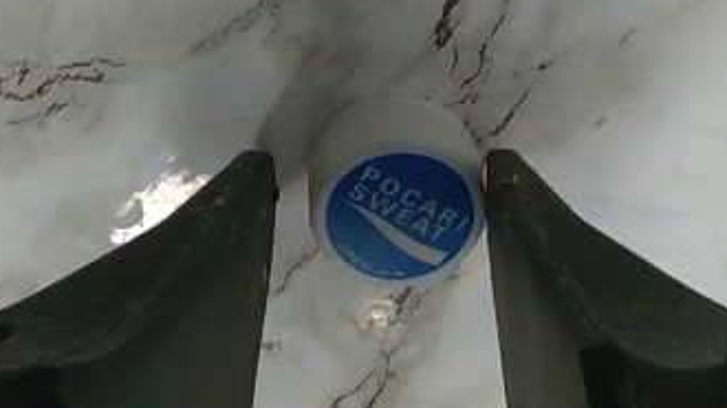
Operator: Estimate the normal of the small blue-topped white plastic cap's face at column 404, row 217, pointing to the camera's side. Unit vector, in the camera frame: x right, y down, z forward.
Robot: x=0.01, y=0.44, z=-0.90
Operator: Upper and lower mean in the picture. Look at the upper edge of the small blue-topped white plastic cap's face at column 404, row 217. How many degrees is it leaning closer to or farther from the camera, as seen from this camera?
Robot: Closer by 27 degrees
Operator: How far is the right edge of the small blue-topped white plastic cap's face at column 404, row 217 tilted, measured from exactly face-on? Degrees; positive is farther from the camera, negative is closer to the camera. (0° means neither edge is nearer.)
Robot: 4
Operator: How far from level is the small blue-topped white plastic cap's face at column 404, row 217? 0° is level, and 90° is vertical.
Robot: 7 degrees
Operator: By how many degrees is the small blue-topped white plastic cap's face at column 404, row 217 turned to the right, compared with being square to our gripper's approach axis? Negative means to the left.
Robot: 4
